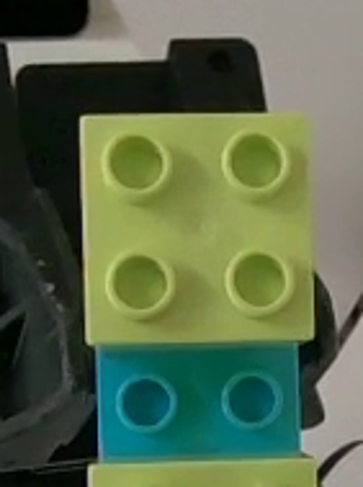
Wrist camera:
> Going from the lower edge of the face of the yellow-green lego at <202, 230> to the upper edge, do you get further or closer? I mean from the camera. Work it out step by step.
Normal (right, down, forward): (0.03, -0.14, -0.99)
Result: further
